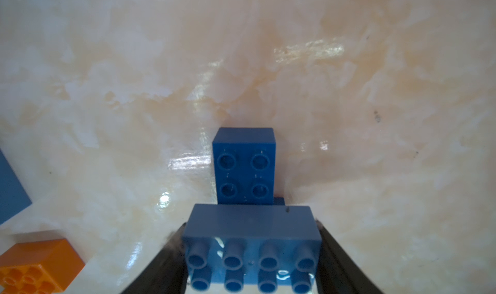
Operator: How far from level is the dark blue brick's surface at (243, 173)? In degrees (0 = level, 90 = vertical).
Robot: 5°
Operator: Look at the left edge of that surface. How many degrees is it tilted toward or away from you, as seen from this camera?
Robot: 2° away from me
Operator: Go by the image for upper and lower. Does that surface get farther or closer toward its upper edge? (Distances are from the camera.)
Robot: closer
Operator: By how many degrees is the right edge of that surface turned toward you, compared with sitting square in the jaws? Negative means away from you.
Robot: 0
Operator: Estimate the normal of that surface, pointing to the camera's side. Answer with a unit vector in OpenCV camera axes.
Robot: [-0.01, 0.36, -0.93]
